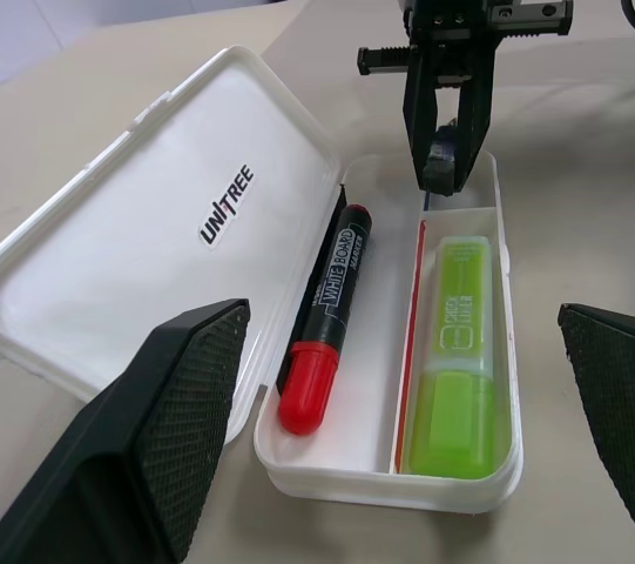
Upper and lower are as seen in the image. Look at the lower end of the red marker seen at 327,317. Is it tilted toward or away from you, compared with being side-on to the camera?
Toward
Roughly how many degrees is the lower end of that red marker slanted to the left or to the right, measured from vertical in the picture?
16 degrees left
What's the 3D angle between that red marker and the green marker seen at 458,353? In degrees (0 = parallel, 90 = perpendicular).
2 degrees
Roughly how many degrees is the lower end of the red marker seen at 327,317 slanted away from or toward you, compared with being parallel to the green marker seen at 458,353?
1 degree away
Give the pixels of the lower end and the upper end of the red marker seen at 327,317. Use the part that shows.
293,433 and 360,205
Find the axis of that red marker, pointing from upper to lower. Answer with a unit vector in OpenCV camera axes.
(-0.24, 0.73, -0.64)
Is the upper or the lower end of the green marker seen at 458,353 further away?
Upper
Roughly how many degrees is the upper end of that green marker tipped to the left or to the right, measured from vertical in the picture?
5 degrees right
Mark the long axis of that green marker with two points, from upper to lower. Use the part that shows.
468,236 and 447,478
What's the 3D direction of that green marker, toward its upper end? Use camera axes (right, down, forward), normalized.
(0.28, -0.70, 0.65)
